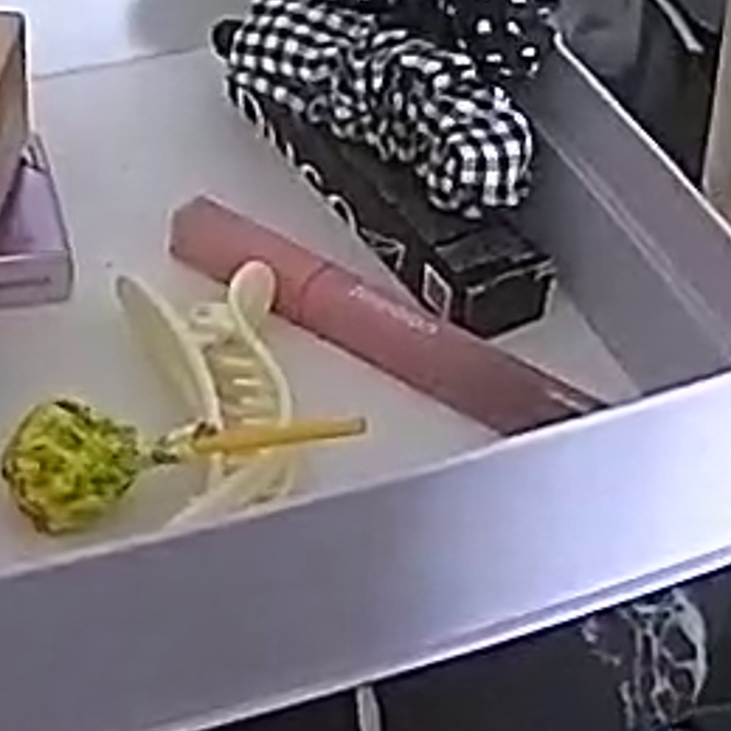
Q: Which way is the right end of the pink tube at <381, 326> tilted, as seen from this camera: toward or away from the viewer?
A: toward the viewer
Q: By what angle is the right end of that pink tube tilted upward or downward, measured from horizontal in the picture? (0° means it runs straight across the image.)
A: downward by 30°
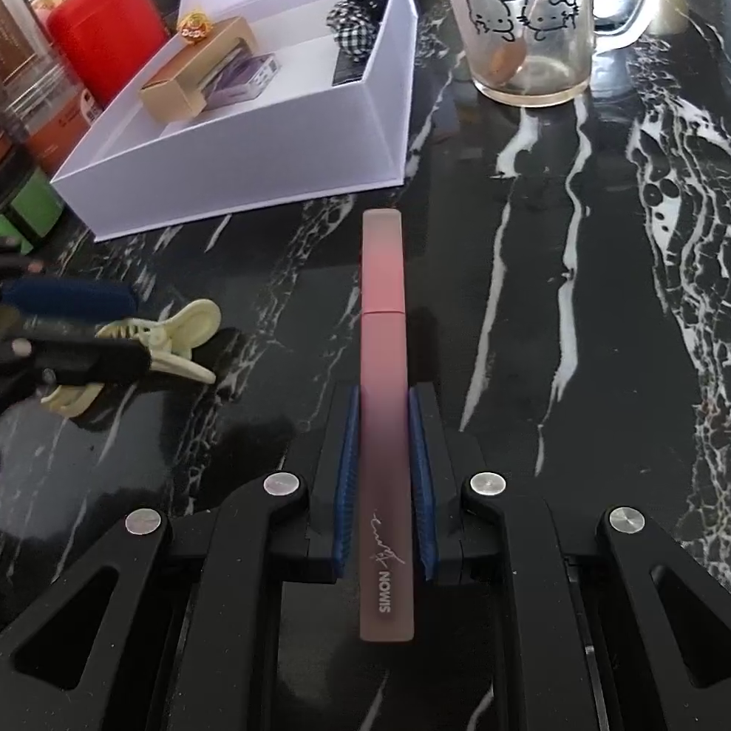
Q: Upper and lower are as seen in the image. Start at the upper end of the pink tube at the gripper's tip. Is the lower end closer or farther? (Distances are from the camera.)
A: closer
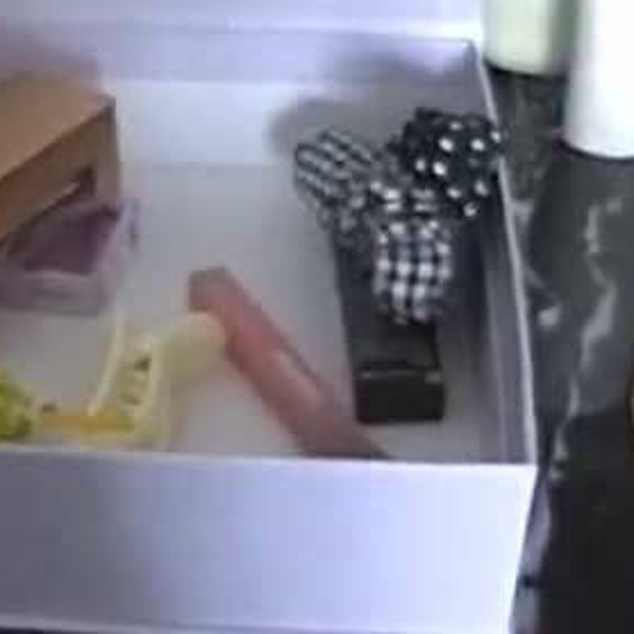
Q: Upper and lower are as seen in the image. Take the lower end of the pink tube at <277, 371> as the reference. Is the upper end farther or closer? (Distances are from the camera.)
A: farther
